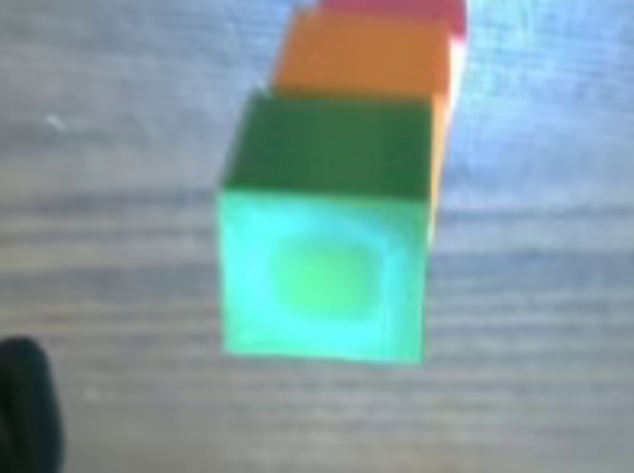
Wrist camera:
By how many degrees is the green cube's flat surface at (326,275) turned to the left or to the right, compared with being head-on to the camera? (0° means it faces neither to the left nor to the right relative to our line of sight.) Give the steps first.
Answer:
Normal (right, down, forward): x=-0.15, y=0.55, z=-0.82
Result: To the left by 10 degrees.
